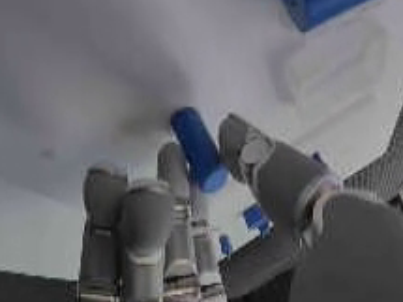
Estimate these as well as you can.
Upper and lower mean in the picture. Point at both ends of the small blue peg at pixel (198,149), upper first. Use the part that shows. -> (181,108) and (215,190)
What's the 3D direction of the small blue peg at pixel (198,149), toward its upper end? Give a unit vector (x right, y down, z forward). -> [-0.37, -0.71, 0.60]
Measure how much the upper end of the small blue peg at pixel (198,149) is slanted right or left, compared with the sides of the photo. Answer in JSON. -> {"direction": "left", "degrees": 22}
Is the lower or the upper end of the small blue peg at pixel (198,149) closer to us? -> the lower end
